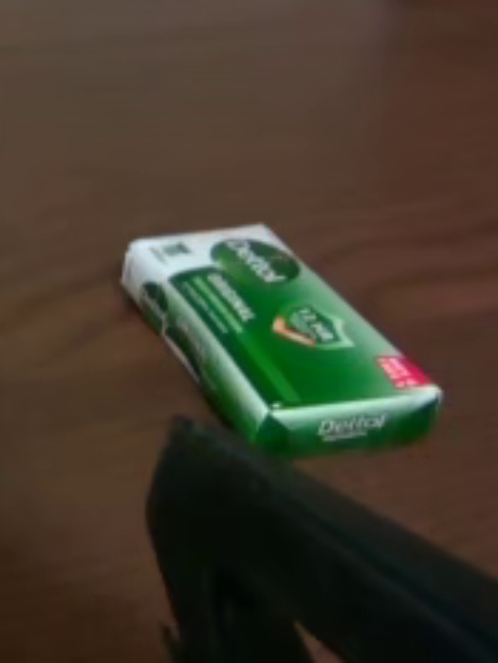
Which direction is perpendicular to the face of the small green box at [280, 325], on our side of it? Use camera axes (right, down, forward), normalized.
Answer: [0.21, -0.71, -0.67]
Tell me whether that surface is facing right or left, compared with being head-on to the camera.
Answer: Right
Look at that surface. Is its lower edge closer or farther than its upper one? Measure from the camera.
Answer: Closer
